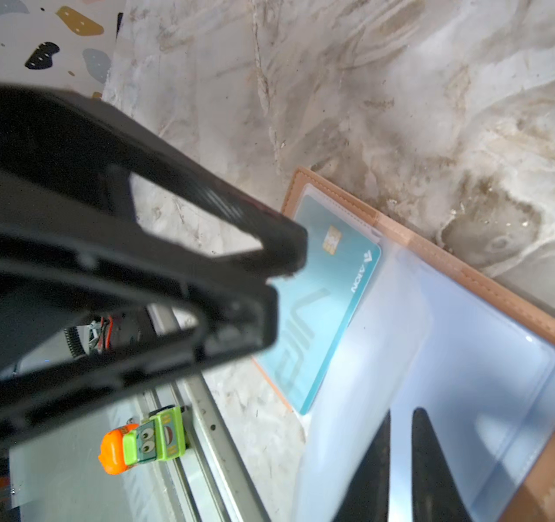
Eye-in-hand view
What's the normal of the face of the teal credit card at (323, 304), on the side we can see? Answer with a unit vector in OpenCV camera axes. [-0.81, -0.05, -0.59]
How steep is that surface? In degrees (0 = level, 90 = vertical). 2 degrees.
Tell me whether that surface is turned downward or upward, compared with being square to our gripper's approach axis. Upward.
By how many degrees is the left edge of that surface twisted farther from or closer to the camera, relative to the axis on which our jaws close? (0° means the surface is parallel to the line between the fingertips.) Farther from the camera by 31 degrees.
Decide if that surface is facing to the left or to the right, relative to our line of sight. To the left.
